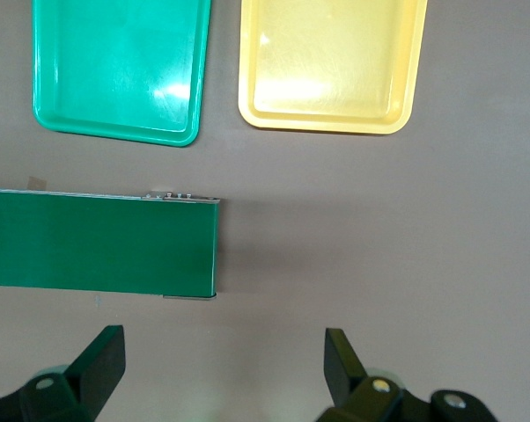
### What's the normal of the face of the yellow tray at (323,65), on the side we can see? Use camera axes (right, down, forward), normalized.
[0.05, 0.21, -0.98]

